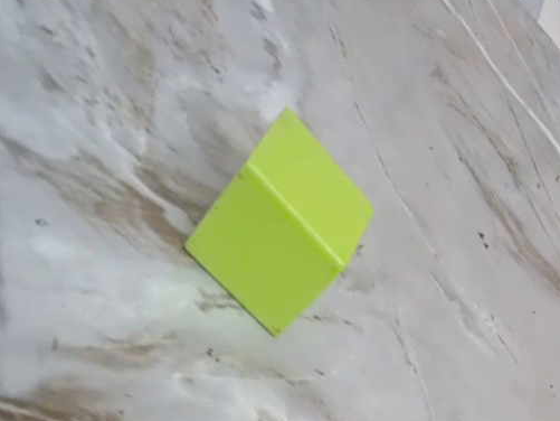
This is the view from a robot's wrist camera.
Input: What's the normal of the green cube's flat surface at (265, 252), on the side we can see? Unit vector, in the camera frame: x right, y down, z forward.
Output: (-0.34, 0.44, -0.83)
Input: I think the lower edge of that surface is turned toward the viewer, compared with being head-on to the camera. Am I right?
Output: No
